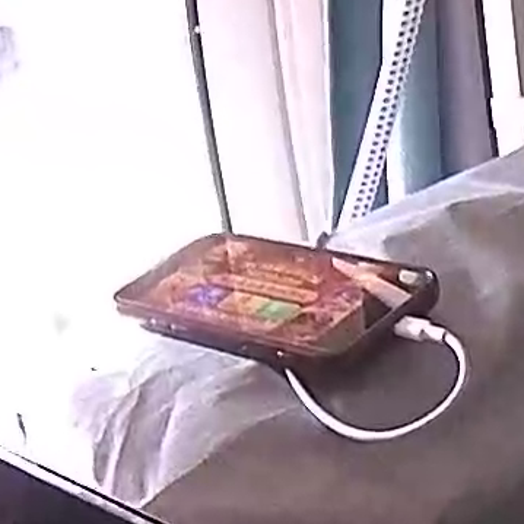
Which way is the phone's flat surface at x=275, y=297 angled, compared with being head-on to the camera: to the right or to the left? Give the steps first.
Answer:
Normal (right, down, forward): (-0.21, -0.89, -0.41)
Result: left
